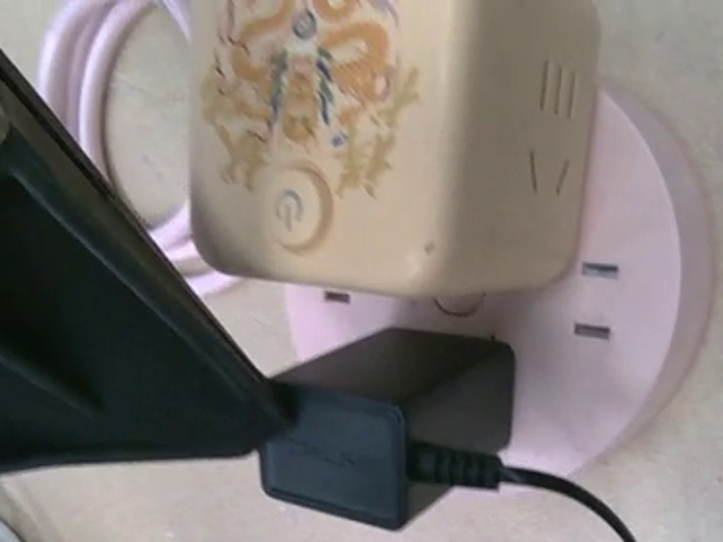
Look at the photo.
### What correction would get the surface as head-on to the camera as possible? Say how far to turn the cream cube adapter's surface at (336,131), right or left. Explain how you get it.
Normal (right, down, forward): x=-0.57, y=0.04, z=-0.82
Result: Turn it right by 36°.

